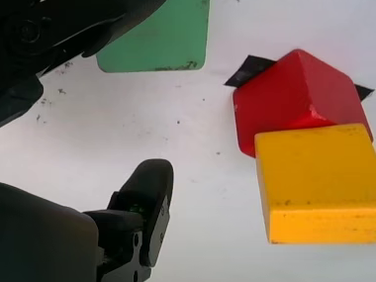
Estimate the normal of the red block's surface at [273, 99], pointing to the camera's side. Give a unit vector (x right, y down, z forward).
[-0.75, -0.37, -0.55]
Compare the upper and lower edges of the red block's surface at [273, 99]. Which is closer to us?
Lower
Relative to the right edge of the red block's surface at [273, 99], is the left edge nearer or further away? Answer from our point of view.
Further away
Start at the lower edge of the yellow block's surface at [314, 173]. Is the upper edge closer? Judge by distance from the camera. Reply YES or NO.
NO
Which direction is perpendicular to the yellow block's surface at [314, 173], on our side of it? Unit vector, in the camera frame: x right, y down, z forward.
[-0.10, -0.49, -0.86]
